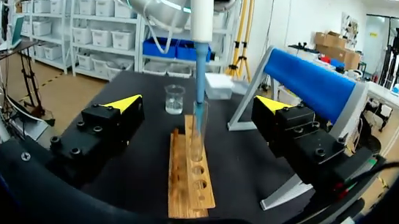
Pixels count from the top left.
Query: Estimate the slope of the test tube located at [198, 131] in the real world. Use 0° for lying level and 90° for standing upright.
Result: 88 deg.
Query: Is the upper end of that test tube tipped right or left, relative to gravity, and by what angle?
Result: 2 deg left.
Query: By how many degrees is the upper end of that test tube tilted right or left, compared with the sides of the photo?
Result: 7 deg right.
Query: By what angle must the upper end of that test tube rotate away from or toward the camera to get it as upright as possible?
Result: 0 deg.
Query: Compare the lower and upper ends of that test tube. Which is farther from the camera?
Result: Lower.
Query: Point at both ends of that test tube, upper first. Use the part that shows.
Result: [202, 101] and [195, 161]
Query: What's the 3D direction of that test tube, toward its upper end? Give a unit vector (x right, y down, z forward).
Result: (0.08, -0.81, -0.57)
